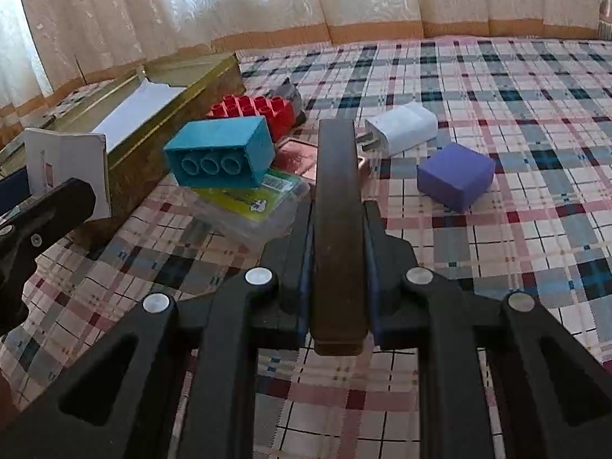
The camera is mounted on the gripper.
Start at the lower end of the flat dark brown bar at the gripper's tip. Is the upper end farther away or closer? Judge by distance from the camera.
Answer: Farther away.
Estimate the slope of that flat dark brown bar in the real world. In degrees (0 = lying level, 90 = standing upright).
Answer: 2 degrees.
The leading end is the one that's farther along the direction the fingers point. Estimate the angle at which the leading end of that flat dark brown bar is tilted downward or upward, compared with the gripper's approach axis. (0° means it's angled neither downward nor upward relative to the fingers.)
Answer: 17 degrees up.
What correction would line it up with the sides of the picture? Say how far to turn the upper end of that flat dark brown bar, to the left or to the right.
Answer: Turn it 1 degree left.
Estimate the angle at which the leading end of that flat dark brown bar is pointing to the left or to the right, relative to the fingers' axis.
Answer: 1 degree right.
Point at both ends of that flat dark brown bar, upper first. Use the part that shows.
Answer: 339,117 and 336,356
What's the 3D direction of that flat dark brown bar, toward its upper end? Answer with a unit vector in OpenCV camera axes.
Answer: (0.08, -0.76, 0.64)
